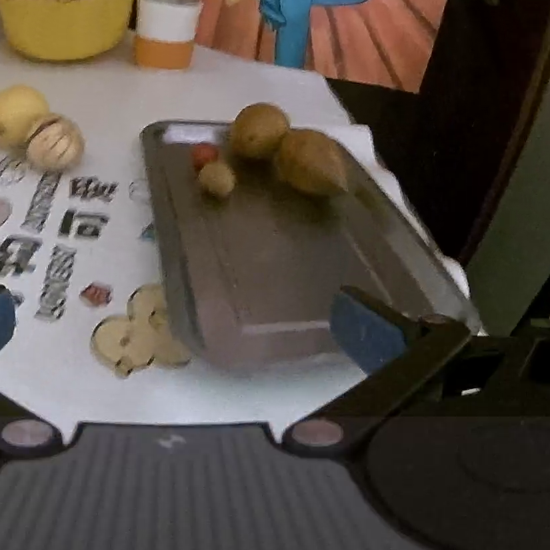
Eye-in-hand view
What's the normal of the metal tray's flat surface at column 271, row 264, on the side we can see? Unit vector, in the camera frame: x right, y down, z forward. (0.22, -0.74, -0.64)
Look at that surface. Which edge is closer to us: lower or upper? the lower edge
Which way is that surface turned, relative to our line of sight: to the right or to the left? to the right
